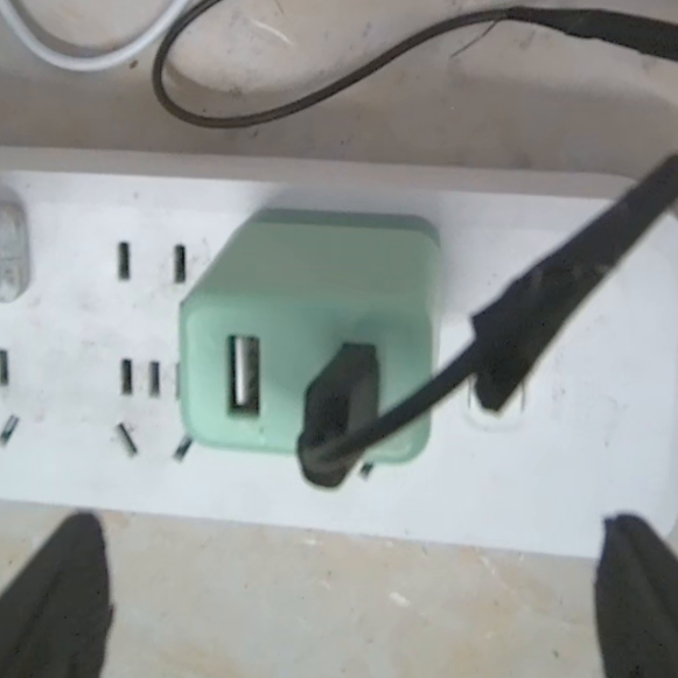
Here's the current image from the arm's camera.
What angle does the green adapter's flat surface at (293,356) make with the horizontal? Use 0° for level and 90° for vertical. 8 degrees
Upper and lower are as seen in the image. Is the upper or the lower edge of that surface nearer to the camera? the upper edge
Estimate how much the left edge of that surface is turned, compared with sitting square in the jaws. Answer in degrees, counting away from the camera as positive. 2
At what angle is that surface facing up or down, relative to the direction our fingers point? 25 degrees up
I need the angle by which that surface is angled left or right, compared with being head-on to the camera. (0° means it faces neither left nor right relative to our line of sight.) 7 degrees left
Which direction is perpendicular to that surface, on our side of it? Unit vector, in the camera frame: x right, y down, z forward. [-0.05, 0.34, -0.94]
